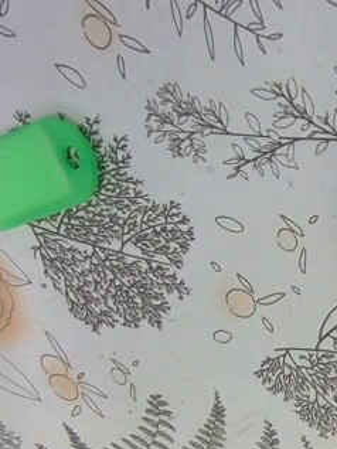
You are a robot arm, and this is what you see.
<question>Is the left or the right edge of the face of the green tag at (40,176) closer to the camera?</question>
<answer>the right edge</answer>
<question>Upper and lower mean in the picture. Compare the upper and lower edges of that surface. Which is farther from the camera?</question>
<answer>the lower edge</answer>
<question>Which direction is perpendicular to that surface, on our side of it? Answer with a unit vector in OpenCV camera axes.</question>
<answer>[-0.62, 0.21, -0.76]</answer>
